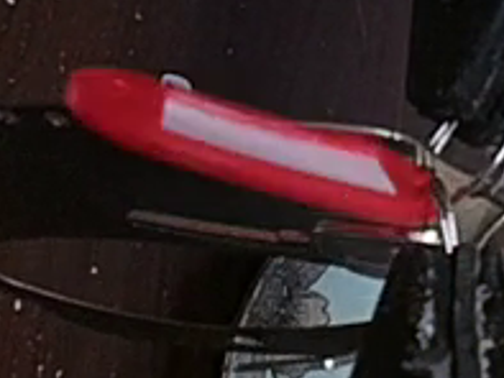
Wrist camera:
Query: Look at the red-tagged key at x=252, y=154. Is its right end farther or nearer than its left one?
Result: Farther.
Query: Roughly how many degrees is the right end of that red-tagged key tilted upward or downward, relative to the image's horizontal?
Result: Downward by 16 degrees.
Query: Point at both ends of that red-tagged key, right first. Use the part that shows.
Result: x=442, y=200 and x=65, y=95
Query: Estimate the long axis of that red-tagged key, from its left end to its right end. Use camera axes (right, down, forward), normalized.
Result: x=0.95, y=0.24, z=0.21
